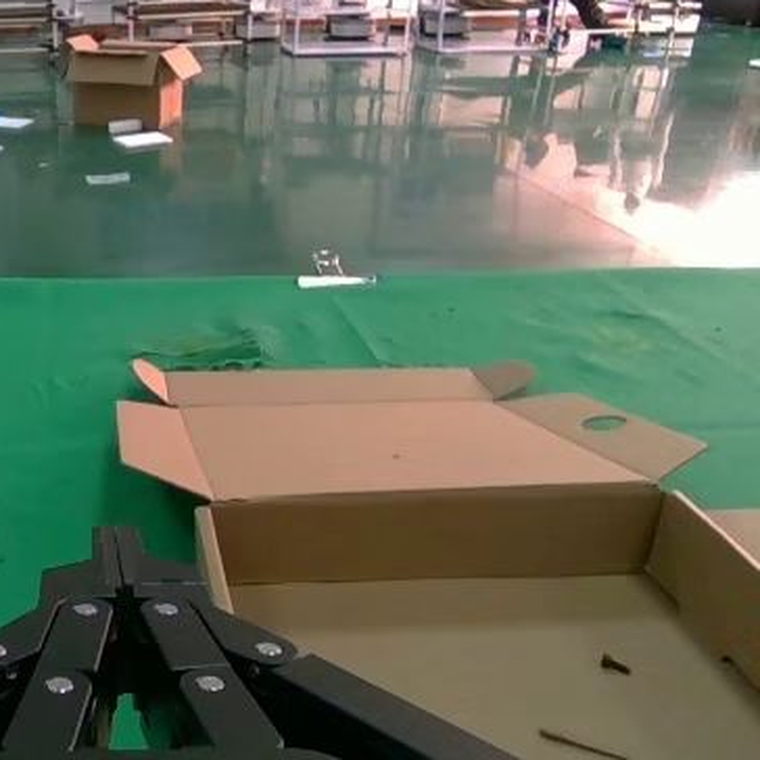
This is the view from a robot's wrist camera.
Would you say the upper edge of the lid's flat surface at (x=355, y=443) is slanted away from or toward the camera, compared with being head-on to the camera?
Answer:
Away
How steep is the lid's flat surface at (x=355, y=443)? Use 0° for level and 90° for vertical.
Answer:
11 deg
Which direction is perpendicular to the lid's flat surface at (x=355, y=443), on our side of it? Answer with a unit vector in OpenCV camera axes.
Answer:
[0.07, -0.95, -0.31]
